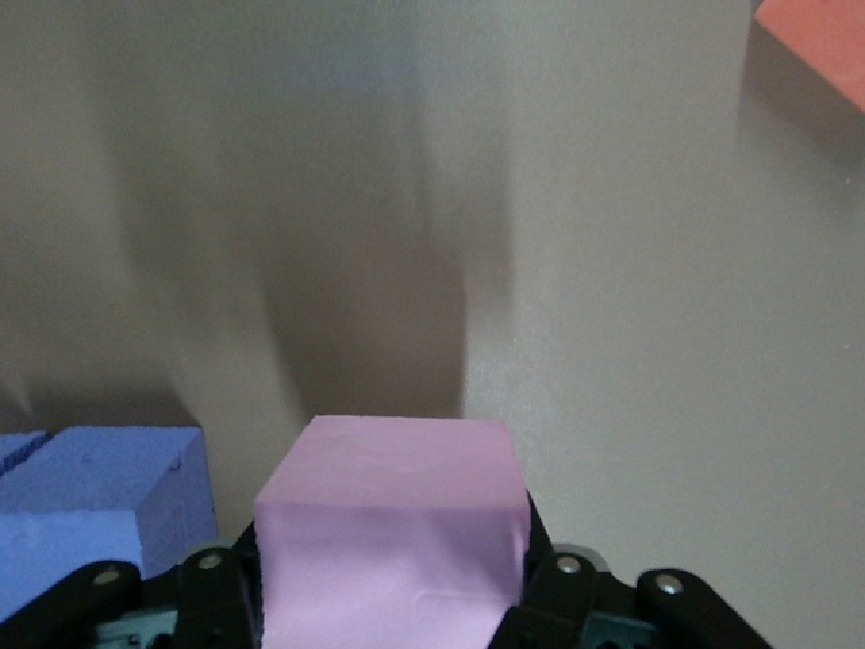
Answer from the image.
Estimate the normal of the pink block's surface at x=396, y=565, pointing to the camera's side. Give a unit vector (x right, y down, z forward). x=-0.01, y=0.13, z=-0.99
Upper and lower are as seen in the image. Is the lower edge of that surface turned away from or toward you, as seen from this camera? Away
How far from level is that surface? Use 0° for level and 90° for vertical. 8 deg
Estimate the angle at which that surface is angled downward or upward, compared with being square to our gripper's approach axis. Down by 3 deg
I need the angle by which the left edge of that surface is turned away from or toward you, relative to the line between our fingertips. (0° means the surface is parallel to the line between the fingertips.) 0 deg
